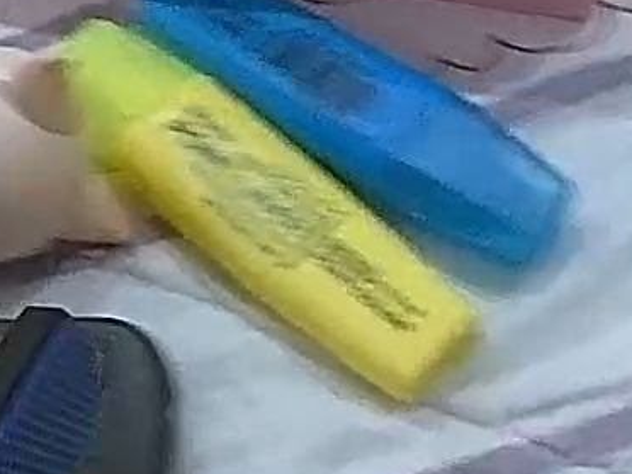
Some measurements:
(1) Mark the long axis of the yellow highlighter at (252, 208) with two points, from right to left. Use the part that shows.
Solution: (443, 371) and (68, 37)
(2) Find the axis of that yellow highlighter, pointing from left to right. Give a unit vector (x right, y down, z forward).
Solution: [0.69, 0.60, -0.40]
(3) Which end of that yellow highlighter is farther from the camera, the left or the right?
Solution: Left
